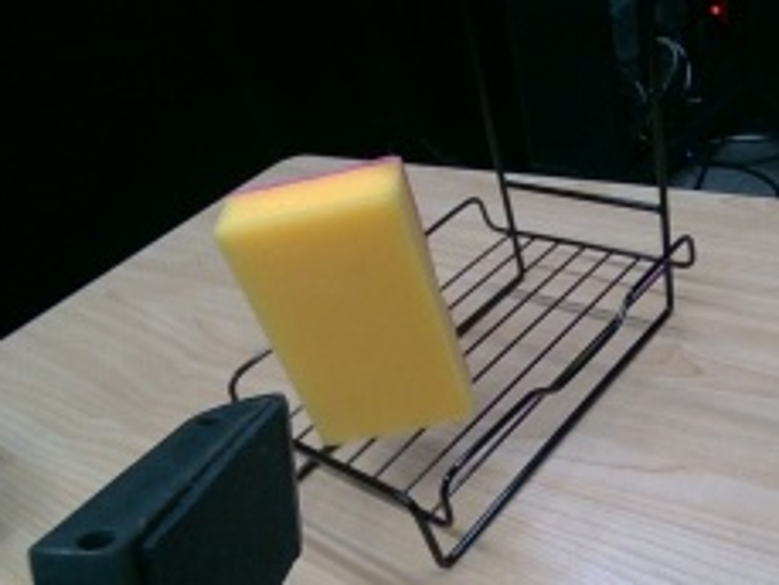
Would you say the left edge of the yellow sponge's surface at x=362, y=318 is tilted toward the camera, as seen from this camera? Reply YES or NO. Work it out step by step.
Normal (right, down, forward): [-0.10, 0.52, -0.85]
Result: NO
